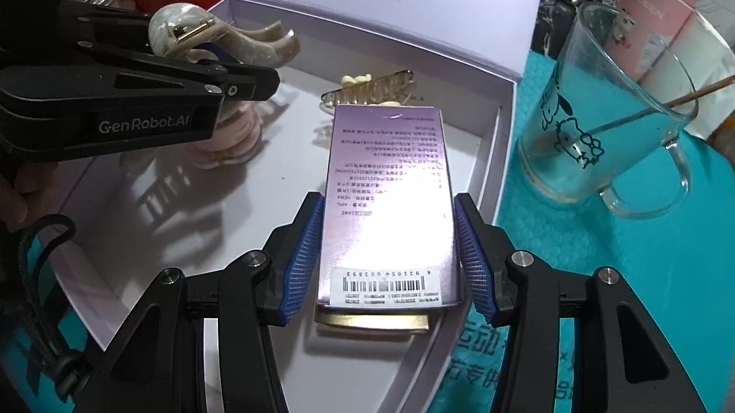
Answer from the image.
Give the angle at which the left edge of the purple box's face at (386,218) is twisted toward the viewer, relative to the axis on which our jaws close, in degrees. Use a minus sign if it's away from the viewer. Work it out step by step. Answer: Normal (right, down, forward): (0.01, -0.39, -0.92)
Line between the fingertips: (1.00, 0.01, -0.07)
Result: 4
